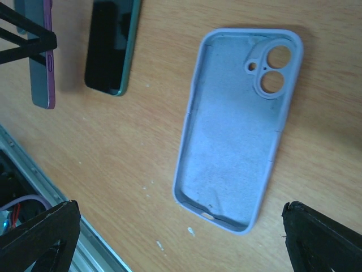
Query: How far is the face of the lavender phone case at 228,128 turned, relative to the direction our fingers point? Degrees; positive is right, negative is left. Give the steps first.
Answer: Normal (right, down, forward): x=-0.55, y=0.06, z=-0.83
Fingers: x=0.00, y=-0.44, z=0.90
Result: -35
